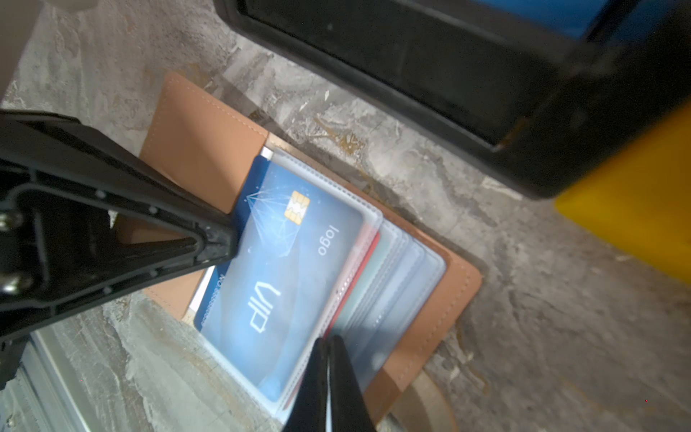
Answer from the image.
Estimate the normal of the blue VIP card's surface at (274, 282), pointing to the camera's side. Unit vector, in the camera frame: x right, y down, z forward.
(-0.28, 0.02, -0.96)
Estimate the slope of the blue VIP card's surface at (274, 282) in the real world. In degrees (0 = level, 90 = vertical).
2 degrees
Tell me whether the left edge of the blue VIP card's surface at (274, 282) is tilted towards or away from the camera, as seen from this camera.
Away from the camera
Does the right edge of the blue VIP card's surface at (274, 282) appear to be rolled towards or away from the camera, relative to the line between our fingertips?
Towards the camera
